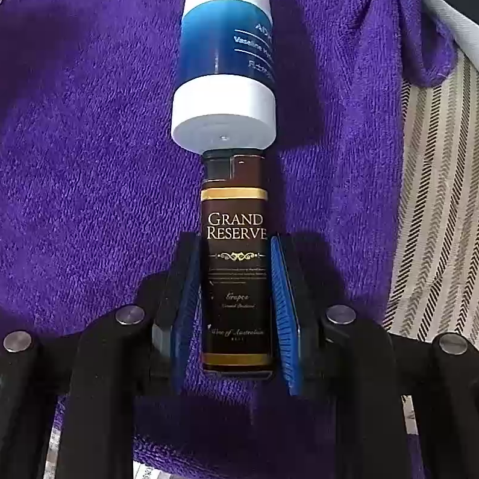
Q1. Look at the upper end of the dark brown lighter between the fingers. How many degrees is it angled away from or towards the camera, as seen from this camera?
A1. 3 deg away

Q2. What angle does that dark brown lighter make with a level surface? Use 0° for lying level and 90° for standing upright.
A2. 2 deg

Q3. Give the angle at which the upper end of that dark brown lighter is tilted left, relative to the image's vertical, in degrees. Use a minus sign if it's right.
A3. 2

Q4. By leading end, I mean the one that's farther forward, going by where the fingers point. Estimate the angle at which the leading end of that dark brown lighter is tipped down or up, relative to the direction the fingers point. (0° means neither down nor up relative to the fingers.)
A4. 54 deg up

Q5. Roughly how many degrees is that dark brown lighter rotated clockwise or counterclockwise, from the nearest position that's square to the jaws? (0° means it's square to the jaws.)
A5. 3 deg counterclockwise

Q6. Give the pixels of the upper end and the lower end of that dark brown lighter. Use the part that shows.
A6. x=229, y=149 and x=239, y=379

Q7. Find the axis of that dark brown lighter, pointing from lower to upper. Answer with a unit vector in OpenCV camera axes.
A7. (-0.04, -0.99, 0.12)

